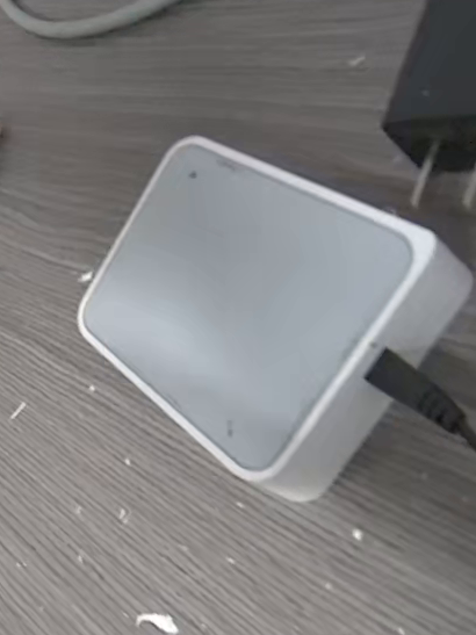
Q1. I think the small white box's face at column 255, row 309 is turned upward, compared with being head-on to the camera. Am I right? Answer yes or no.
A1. Yes

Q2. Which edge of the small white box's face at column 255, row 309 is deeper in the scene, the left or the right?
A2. Left

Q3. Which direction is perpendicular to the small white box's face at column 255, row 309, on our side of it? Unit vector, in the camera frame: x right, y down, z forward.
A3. (-0.57, -0.36, -0.74)

